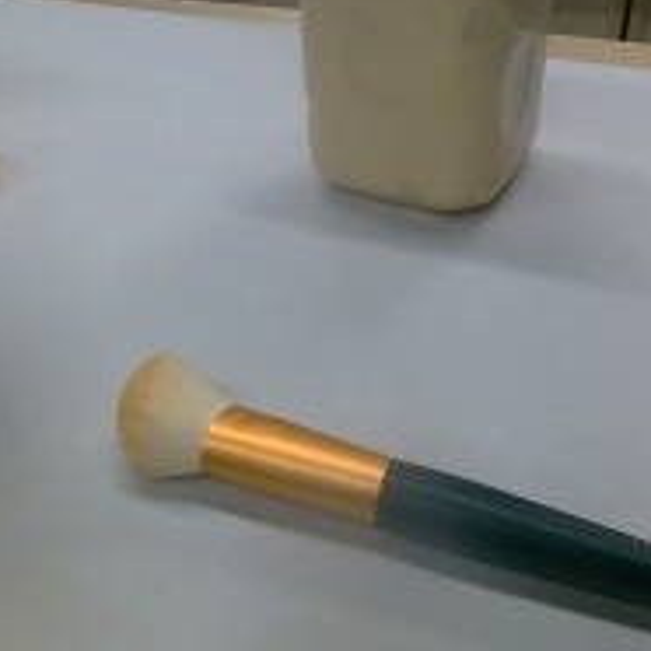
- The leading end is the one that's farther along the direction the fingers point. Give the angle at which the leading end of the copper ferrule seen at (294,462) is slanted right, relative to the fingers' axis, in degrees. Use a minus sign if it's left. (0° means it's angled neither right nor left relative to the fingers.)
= -66
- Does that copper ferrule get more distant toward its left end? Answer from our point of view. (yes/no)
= Yes
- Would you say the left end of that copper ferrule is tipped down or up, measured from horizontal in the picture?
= Up
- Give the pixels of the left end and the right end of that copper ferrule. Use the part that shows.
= (208,433) and (382,492)
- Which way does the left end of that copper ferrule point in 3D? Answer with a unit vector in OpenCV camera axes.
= [-0.93, -0.24, 0.28]
